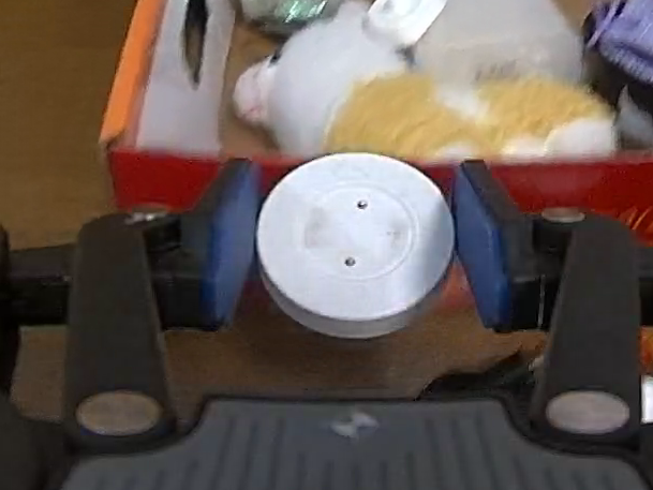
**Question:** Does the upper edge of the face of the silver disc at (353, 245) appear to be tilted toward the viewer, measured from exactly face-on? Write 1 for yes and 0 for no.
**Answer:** 0

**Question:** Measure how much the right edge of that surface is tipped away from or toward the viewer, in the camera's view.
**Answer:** Toward by 1°

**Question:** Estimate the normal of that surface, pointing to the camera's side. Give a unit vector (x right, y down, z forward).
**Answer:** x=-0.05, y=-0.33, z=-0.94

